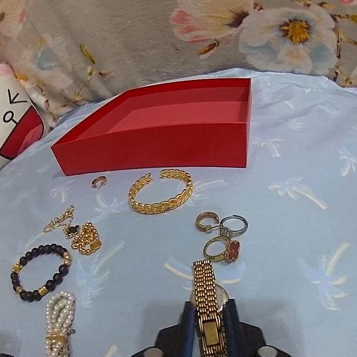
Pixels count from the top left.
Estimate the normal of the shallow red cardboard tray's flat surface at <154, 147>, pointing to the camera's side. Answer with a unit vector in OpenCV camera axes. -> (-0.26, 0.57, -0.78)
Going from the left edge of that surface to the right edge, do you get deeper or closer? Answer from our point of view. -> closer
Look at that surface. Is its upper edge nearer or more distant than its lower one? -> nearer
